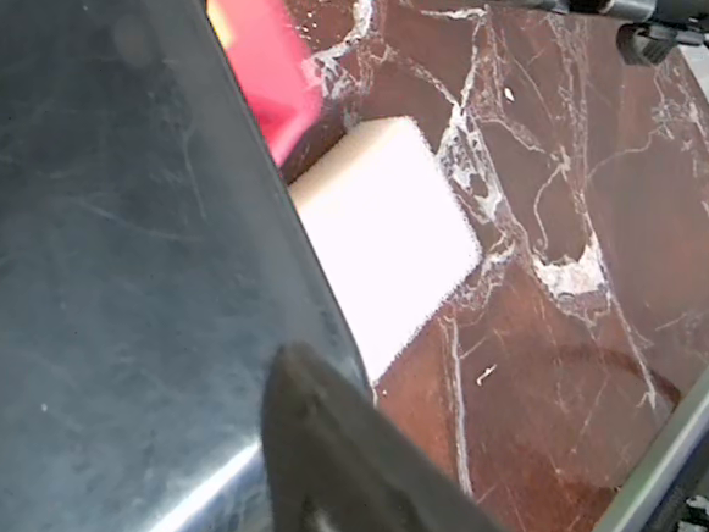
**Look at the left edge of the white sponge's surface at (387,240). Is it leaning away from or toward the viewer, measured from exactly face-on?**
Toward the viewer

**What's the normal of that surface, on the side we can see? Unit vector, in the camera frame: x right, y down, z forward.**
[0.76, -0.06, -0.65]

